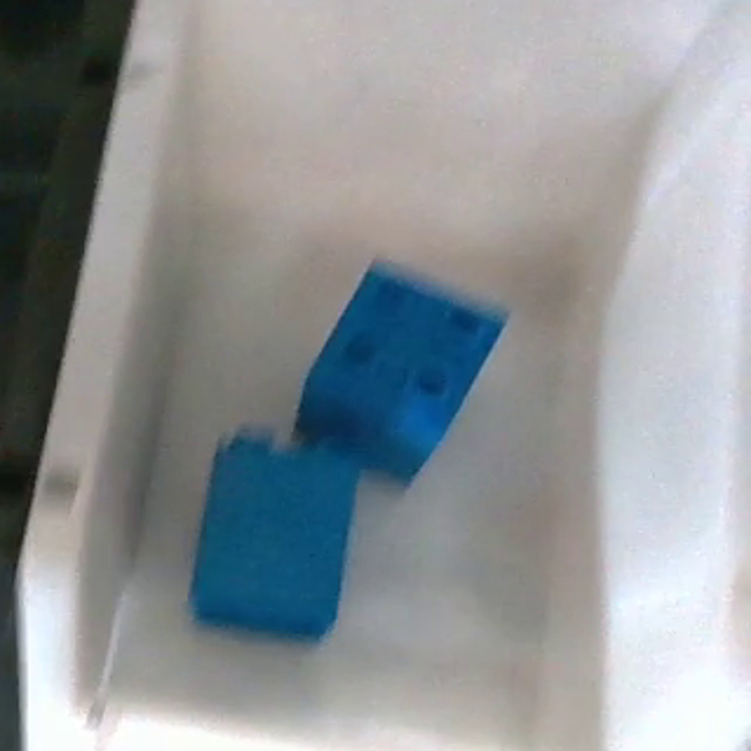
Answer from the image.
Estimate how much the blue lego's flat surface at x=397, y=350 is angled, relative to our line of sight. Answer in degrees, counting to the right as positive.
14
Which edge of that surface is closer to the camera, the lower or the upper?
The lower edge
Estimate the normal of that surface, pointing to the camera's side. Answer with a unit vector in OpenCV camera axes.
[0.21, -0.40, -0.89]
